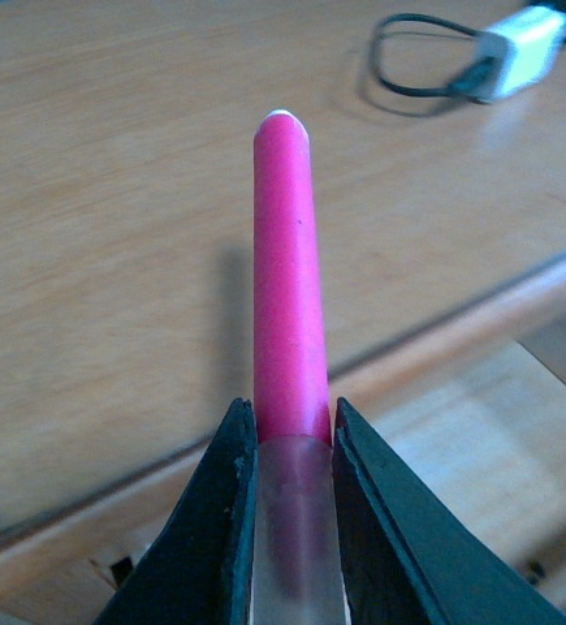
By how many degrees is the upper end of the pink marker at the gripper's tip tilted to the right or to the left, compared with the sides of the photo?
2 deg left
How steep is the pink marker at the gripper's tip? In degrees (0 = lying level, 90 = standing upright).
6 deg
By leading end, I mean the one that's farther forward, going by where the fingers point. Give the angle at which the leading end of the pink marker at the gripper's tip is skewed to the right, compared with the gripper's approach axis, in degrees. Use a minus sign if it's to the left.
1
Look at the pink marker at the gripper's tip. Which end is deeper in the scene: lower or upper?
upper
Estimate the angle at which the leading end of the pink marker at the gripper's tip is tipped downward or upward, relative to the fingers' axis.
27 deg up
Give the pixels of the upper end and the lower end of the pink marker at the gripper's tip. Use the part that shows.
(278, 111) and (291, 445)
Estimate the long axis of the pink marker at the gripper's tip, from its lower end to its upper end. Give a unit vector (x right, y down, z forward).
x=-0.03, y=-0.83, z=0.56
